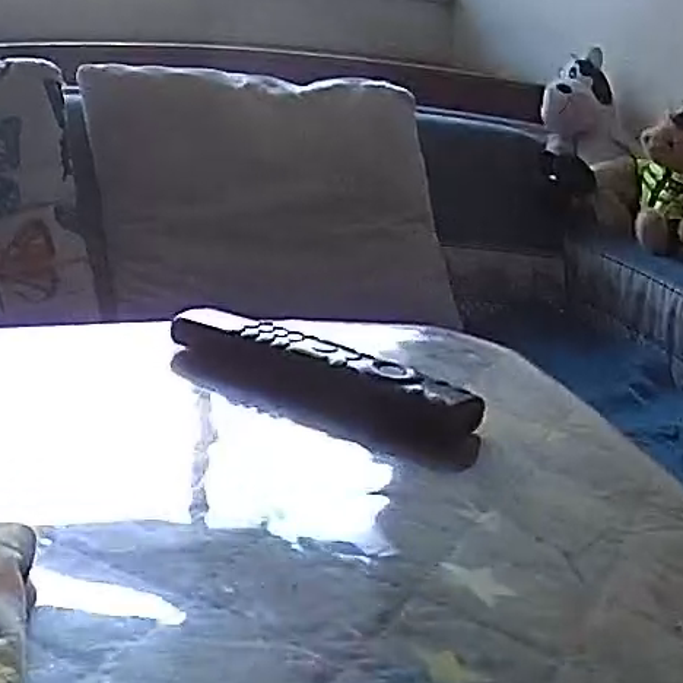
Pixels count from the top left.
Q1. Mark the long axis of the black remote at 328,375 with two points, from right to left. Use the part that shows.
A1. 480,430 and 171,328

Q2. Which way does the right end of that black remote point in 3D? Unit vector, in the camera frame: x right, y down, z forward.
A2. x=0.84, y=0.21, z=-0.49

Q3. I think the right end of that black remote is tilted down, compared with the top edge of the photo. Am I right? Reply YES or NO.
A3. YES

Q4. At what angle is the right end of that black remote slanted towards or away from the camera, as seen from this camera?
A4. towards by 30 degrees

